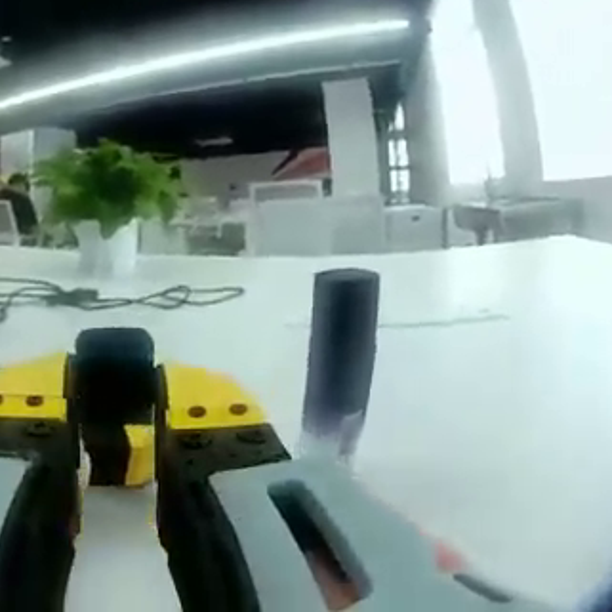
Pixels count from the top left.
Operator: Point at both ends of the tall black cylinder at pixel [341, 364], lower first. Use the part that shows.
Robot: [327, 458] and [346, 269]
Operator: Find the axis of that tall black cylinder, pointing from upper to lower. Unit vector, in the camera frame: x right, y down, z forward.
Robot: x=0.00, y=0.97, z=0.25
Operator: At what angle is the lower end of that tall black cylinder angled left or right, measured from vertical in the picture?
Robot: Left by 6 degrees
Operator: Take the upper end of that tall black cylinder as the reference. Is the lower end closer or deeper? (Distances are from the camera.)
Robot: Deeper
